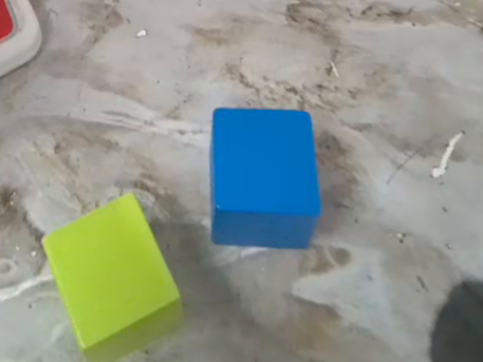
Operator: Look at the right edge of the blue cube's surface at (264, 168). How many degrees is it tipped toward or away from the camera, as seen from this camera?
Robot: away by 7°
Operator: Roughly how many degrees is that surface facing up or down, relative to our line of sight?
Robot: up by 22°
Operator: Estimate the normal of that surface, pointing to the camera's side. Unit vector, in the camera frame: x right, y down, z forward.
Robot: (0.09, -0.36, -0.93)
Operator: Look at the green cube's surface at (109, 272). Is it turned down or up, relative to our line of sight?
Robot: up
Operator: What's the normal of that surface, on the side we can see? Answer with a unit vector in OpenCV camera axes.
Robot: (0.08, -0.36, -0.93)
